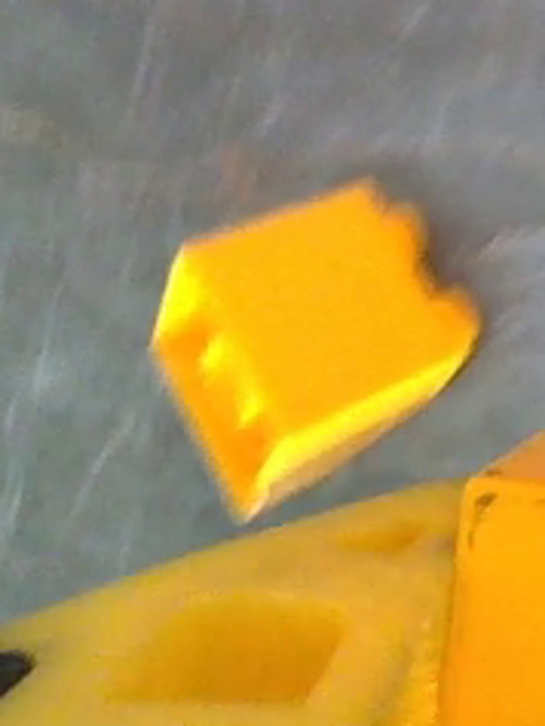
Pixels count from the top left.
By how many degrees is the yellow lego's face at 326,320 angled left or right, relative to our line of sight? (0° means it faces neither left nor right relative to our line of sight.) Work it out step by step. Normal (right, down, forward): x=0.16, y=-0.41, z=-0.90
Result: 13° right.
